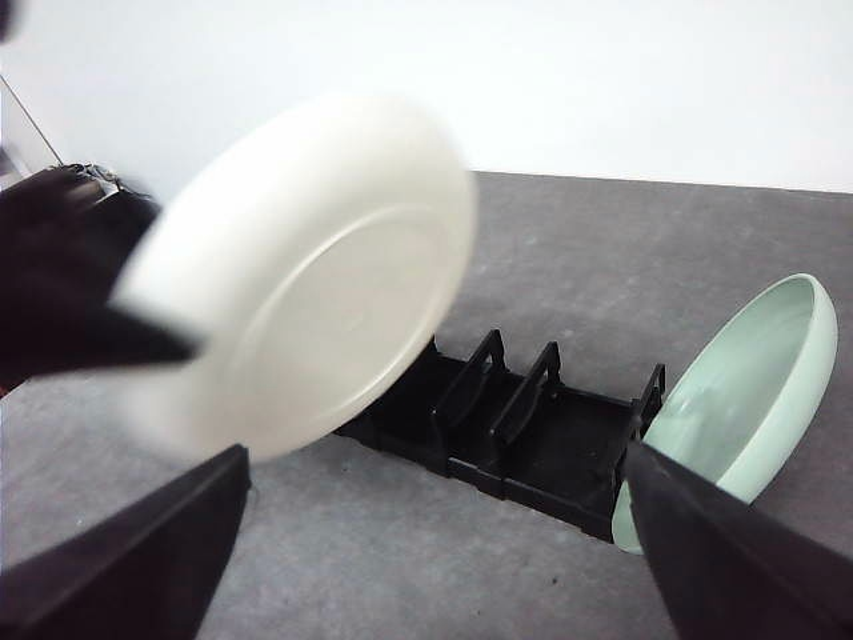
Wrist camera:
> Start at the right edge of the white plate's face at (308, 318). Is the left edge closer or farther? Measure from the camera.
closer
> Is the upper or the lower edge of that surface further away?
the lower edge
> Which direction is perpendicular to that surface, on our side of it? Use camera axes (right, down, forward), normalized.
x=0.69, y=0.45, z=-0.57
